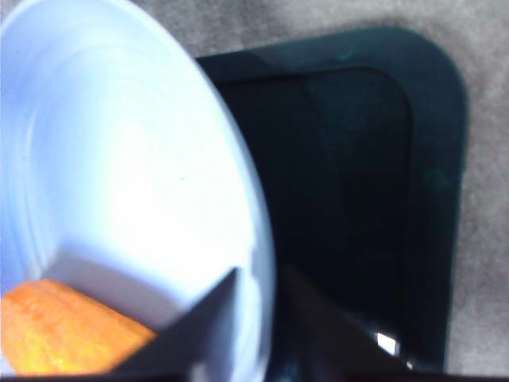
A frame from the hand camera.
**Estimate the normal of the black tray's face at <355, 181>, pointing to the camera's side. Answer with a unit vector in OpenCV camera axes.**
x=-0.57, y=0.13, z=-0.81

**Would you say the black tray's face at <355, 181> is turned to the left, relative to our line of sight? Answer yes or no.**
Yes

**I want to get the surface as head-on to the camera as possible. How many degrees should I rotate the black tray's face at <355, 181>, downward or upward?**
Turn it up by 6 degrees

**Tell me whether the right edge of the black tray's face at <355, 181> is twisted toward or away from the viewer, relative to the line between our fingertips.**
Toward

